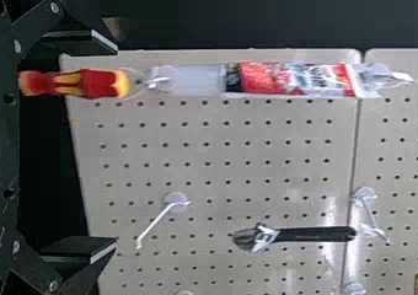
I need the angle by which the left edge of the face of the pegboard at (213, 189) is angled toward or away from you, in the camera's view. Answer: 4° away from me.
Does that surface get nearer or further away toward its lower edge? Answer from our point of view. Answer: Further away.
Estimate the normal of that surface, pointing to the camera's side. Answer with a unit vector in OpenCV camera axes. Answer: x=-0.08, y=0.24, z=-0.97
